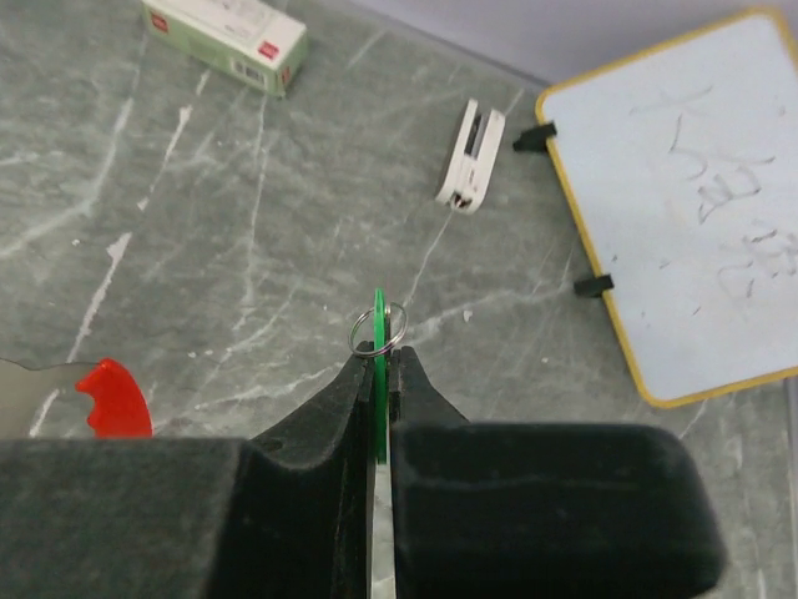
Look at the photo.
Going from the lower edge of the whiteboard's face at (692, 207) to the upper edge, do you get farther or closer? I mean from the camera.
Farther

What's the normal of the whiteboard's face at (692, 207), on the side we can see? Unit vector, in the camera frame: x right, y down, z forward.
(-0.26, -0.11, -0.96)

